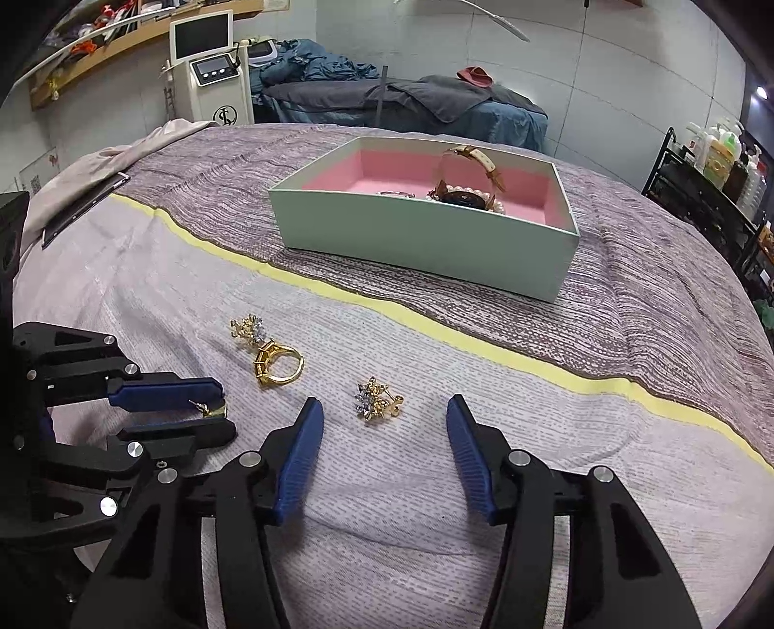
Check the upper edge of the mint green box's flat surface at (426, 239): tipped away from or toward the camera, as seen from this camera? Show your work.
Normal (right, down, forward): (-0.36, 0.69, -0.63)
Result: toward the camera
